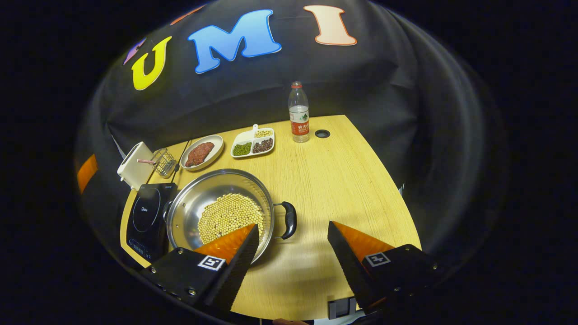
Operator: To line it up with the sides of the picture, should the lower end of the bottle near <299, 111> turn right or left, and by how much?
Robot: turn it 4° left
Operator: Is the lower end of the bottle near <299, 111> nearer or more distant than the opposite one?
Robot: more distant
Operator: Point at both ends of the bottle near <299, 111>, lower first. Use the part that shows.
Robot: <301, 142> and <296, 81>
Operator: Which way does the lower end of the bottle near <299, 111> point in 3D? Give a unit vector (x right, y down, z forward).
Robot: [0.09, 0.81, 0.58]
